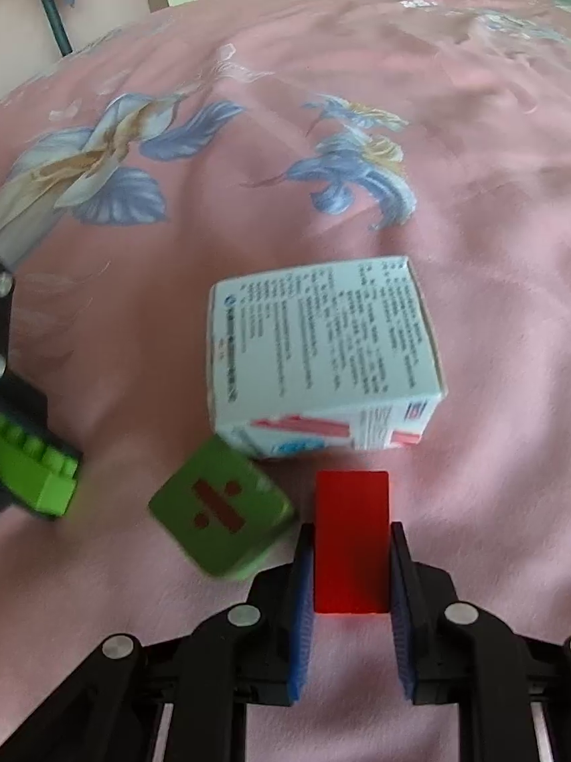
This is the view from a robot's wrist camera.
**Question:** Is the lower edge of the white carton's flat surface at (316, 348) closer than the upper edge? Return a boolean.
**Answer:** True

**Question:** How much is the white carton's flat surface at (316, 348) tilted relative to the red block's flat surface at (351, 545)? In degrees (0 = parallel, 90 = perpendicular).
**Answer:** 3 degrees

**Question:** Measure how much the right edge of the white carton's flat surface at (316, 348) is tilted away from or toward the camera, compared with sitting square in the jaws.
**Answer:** Toward by 1 degree

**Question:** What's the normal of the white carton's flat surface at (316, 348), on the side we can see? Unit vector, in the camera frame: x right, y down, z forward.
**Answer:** x=-0.17, y=-0.41, z=-0.90

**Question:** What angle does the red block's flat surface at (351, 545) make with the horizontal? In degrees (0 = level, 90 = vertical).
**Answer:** 1 degree

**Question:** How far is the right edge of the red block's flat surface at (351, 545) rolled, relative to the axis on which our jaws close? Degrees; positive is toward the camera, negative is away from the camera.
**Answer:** 0

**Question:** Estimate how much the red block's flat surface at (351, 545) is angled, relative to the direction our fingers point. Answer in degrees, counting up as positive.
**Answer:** 34

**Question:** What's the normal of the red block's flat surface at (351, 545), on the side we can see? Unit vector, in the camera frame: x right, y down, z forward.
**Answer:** x=-0.14, y=-0.46, z=-0.88

